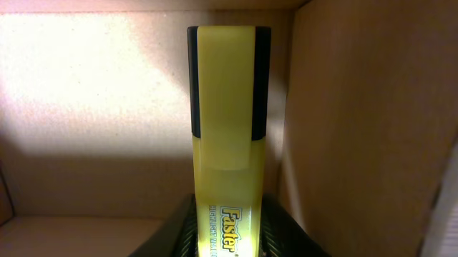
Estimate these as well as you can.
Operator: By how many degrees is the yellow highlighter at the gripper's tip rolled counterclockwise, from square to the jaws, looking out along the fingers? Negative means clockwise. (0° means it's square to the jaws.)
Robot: 0
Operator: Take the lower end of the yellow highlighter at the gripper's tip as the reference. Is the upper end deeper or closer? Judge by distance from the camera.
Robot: Closer.
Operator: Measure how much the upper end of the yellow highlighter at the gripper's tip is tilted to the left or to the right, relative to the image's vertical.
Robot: 1 degree right.
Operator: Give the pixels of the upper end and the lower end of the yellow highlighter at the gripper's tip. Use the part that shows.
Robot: (229, 26) and (227, 256)
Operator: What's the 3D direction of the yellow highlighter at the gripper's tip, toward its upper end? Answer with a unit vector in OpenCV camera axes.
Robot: [0.01, -0.97, -0.25]
